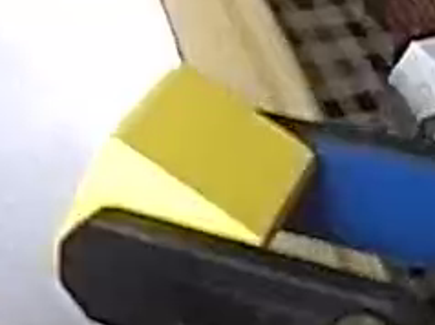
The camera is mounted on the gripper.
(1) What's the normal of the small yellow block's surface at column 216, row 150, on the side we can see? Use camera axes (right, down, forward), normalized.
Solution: [0.41, -0.63, -0.65]
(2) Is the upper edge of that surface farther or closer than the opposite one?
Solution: farther
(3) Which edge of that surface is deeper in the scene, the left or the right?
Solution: right
